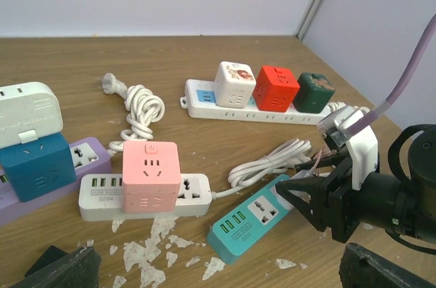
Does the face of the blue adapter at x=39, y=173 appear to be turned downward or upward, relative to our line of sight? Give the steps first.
Normal (right, down, forward): [0.68, 0.61, -0.41]
Result: down

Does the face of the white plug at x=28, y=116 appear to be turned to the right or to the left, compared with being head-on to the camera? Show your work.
Normal (right, down, forward): [0.63, 0.66, -0.42]
Result: right

